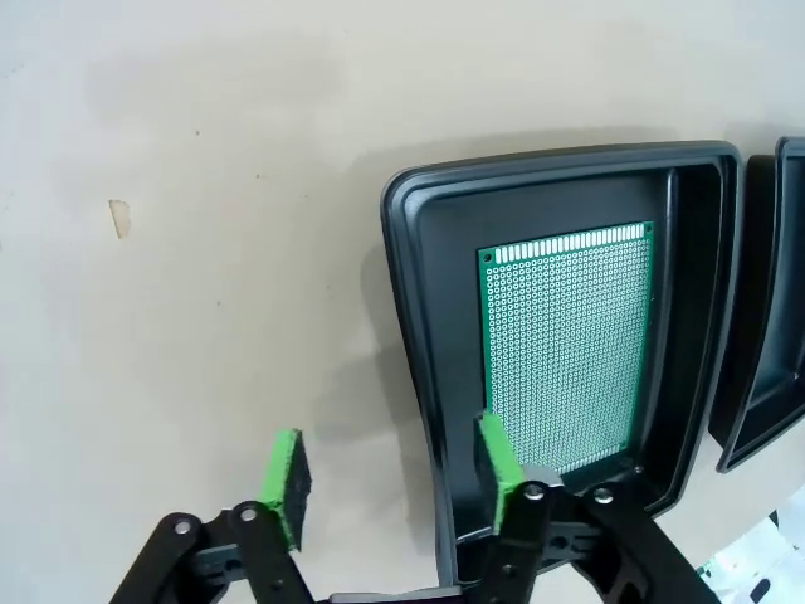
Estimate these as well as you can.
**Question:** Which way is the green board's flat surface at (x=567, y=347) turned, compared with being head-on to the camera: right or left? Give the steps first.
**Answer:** Normal (right, down, forward): (0.23, 0.35, -0.91)
Result: right

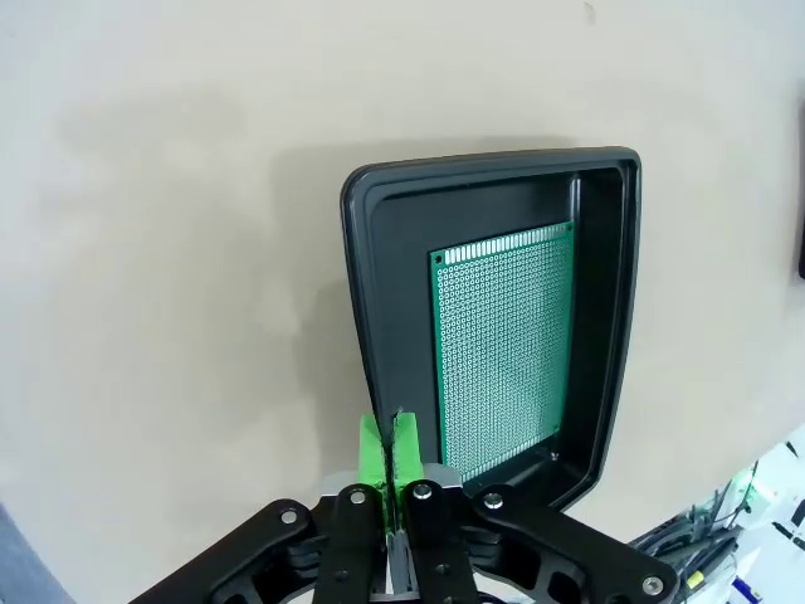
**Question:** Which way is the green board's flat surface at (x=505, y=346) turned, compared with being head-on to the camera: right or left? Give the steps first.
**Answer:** Normal (right, down, forward): (0.47, 0.30, -0.83)
Result: right

